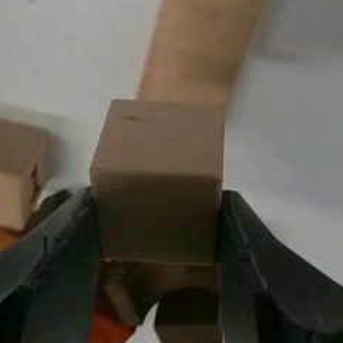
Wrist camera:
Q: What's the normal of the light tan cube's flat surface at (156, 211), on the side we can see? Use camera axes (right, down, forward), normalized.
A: (-0.13, 0.64, -0.76)
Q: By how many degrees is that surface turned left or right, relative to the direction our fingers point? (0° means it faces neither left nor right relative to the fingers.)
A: Left by 6 degrees.
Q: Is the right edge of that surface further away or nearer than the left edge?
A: Nearer.
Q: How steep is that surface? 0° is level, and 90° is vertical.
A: 3 degrees.
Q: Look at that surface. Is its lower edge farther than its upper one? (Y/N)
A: Y
